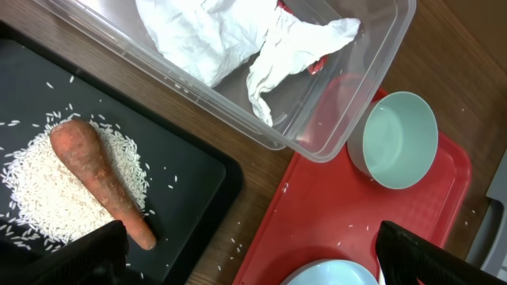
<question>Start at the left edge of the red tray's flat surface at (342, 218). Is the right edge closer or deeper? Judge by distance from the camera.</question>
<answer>Deeper</answer>
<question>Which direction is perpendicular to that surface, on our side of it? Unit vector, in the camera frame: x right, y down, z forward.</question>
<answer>(0.30, 0.07, -0.95)</answer>
